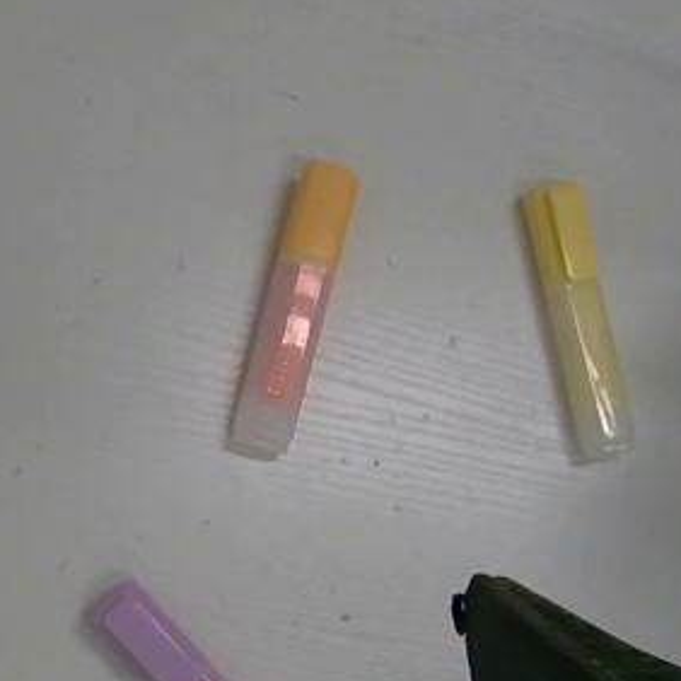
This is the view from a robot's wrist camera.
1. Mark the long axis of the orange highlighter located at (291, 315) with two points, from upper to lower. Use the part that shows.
(328, 162) and (256, 459)
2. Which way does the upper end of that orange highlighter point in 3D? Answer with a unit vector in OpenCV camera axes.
[0.22, -0.94, 0.26]
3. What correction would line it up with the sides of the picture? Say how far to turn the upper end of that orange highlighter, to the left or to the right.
turn it 14 degrees left
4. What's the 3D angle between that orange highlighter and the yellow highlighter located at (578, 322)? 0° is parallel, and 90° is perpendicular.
26 degrees
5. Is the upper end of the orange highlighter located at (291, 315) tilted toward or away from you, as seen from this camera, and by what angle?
16 degrees away
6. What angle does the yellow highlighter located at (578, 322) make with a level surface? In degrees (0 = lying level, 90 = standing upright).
4 degrees
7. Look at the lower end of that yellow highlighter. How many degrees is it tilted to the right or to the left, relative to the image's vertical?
13 degrees right
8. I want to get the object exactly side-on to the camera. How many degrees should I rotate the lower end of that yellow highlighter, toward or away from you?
turn it 6 degrees away from me
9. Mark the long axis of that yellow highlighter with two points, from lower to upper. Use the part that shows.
(608, 459) and (546, 181)
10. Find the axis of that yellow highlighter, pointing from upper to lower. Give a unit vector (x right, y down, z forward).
[0.22, 0.96, -0.14]
